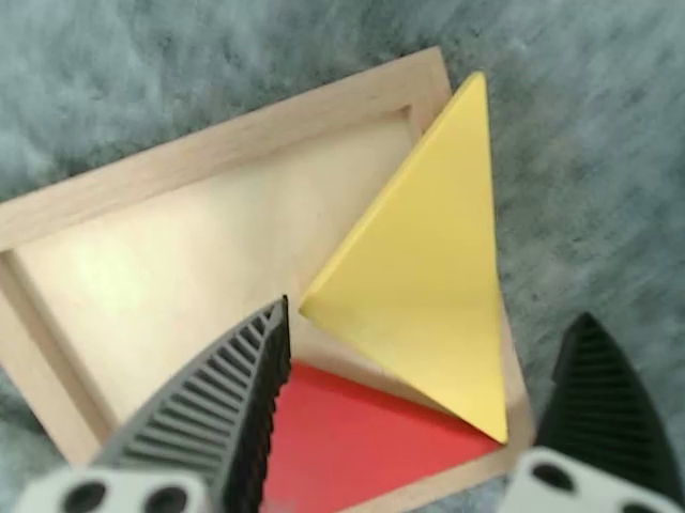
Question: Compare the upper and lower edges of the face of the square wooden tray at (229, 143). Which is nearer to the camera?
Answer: the upper edge

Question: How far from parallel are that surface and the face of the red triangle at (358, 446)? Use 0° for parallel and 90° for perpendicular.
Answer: 2 deg

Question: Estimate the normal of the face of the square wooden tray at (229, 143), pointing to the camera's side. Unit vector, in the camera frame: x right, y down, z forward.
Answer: (0.07, 0.40, -0.91)

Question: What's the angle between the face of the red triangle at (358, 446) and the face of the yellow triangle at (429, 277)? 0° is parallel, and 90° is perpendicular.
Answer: 2 deg

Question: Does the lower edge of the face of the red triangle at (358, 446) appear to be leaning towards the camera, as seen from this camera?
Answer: nope

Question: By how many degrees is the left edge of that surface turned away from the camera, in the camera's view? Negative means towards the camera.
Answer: -7

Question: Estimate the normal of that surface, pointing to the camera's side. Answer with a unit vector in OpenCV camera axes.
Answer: (0.07, 0.36, -0.93)

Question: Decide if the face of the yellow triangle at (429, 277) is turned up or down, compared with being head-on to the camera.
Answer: down

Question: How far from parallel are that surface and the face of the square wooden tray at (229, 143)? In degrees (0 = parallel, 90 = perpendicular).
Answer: 1 deg

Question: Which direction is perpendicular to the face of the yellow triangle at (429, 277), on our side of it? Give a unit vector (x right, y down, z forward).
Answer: (0.05, 0.40, -0.92)

